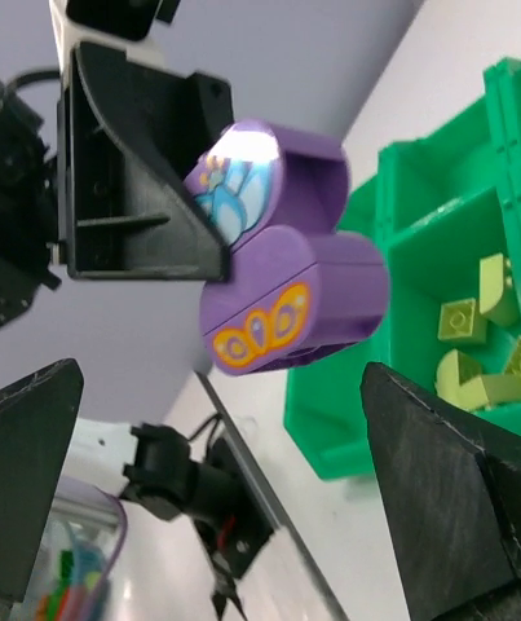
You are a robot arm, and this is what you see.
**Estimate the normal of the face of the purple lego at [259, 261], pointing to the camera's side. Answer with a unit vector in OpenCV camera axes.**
x=-0.75, y=0.04, z=-0.66

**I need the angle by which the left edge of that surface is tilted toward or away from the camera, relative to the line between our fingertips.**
away from the camera by 50 degrees

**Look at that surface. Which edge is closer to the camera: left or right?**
the right edge

